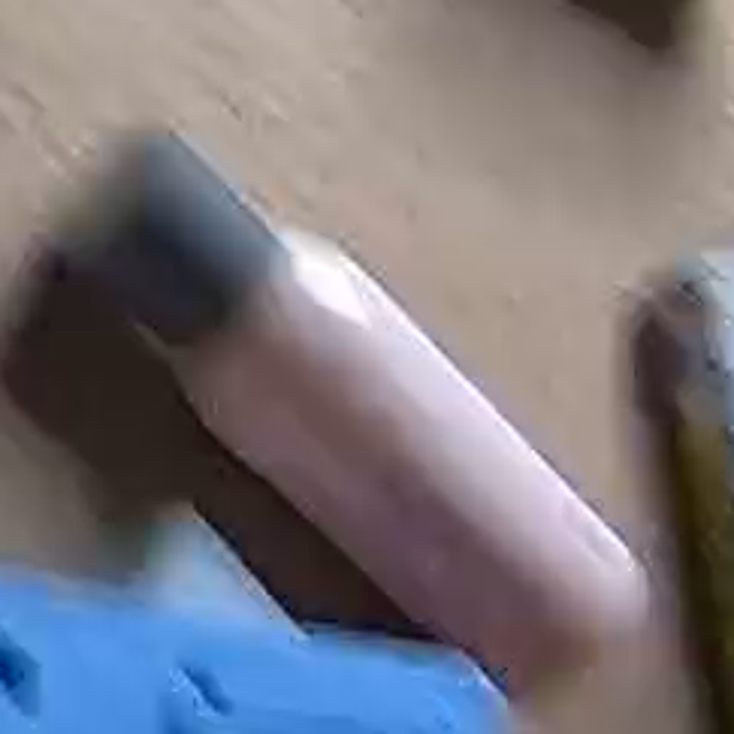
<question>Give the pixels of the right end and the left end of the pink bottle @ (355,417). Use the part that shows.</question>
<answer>(602,664) and (97,172)</answer>
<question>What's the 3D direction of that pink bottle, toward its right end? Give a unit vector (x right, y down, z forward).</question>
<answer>(0.67, 0.63, 0.40)</answer>
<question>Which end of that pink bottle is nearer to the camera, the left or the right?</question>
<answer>the left end</answer>
